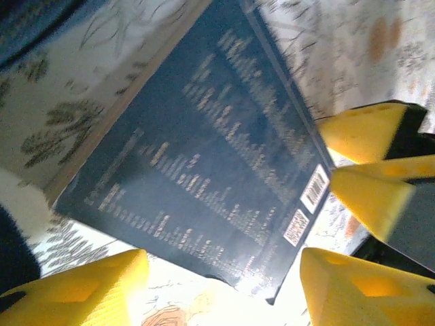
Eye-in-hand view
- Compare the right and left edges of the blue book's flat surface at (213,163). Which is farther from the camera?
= Right
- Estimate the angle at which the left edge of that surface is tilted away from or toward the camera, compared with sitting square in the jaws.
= 40° toward
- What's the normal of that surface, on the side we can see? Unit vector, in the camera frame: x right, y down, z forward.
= (0.63, 0.25, -0.74)
